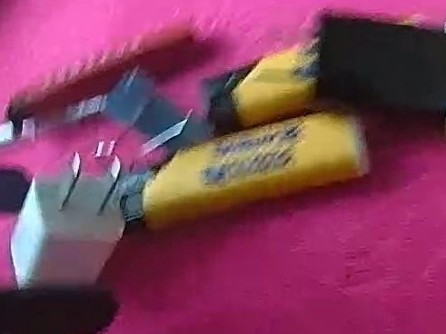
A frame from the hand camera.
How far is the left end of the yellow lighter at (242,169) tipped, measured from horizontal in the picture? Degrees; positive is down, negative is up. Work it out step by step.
Ends: left (122,212); right (363,133)
Result: 18
